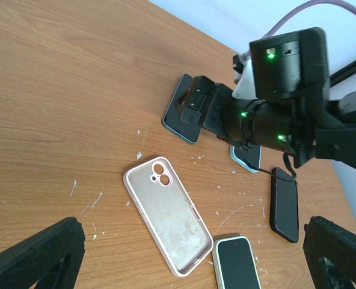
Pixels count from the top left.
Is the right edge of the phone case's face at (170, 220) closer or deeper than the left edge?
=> Deeper.
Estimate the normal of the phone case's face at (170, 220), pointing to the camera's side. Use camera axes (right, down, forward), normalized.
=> (0.54, -0.41, -0.73)
